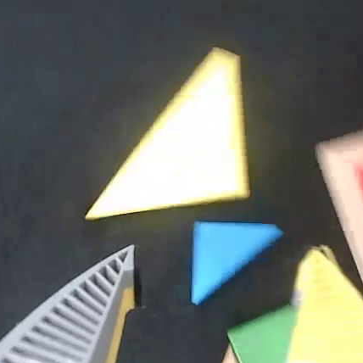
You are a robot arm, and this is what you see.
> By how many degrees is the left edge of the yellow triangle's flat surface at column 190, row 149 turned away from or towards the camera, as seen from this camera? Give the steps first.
Normal (right, down, forward): [-0.10, -0.10, -0.99]
Result: away by 4°
